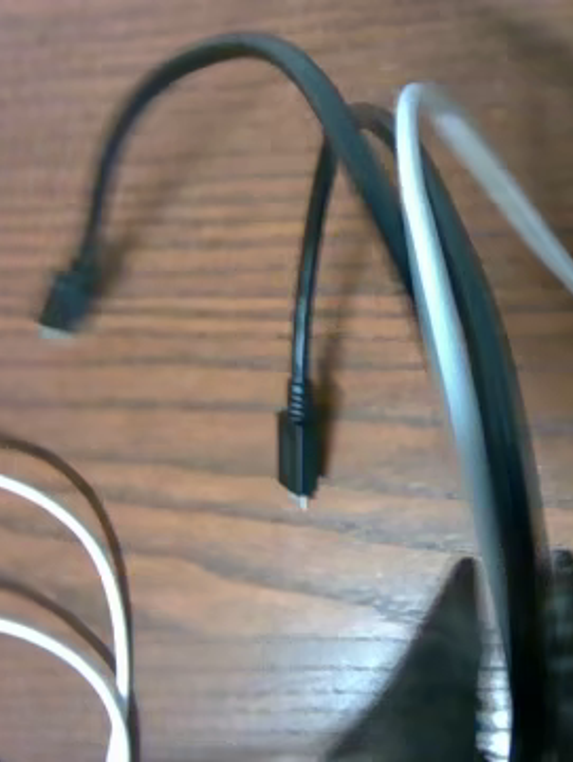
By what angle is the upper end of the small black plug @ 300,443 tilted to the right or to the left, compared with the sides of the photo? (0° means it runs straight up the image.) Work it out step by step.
Ends: upper 300,377; lower 300,509
Result: 0°.

